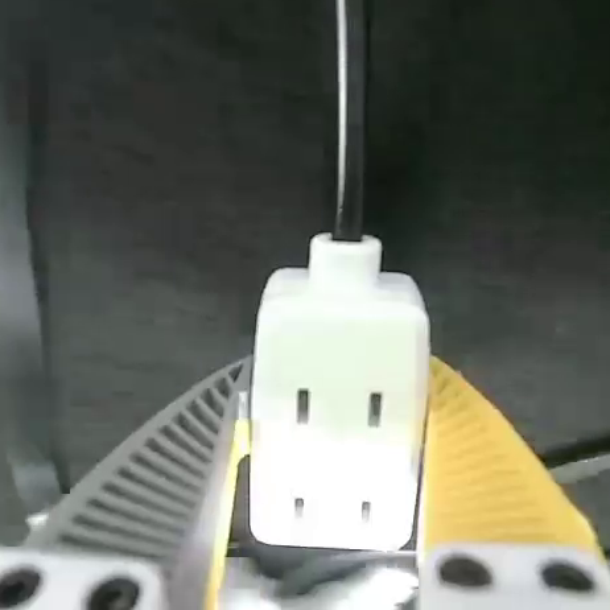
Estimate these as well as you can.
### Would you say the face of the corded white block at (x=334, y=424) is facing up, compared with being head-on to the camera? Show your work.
Normal (right, down, forward): (-0.06, 0.25, -0.97)
Result: Nope

